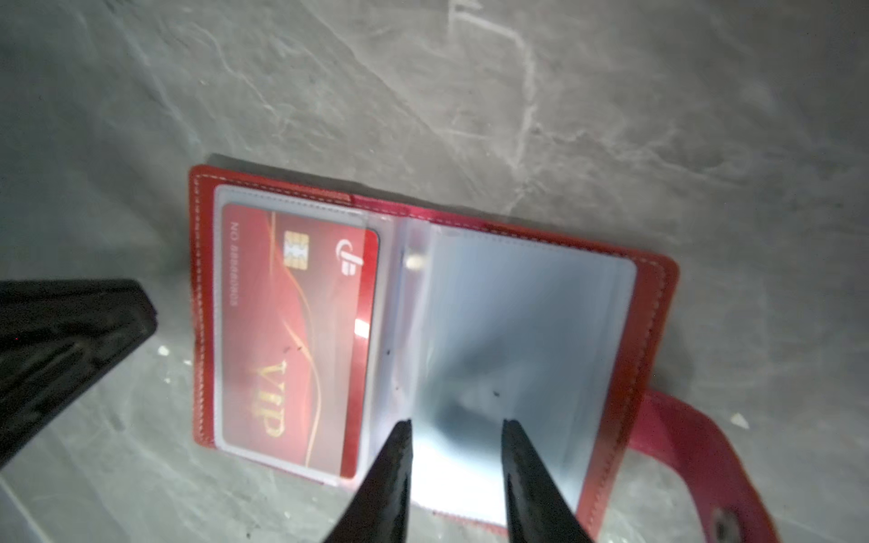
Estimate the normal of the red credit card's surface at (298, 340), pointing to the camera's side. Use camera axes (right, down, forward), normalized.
(-0.19, 0.20, -0.96)
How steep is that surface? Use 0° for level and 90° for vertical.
1 deg
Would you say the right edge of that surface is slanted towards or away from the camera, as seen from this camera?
Towards the camera
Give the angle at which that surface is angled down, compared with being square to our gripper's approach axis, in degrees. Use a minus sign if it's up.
-17
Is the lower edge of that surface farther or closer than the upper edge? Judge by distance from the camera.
Farther
